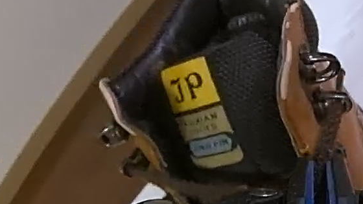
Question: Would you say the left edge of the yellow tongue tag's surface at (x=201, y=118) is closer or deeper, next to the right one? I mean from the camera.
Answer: Deeper.

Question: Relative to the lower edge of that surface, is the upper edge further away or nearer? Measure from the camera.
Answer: Nearer.

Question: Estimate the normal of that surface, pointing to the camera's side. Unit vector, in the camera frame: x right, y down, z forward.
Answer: x=-0.54, y=0.27, z=-0.80

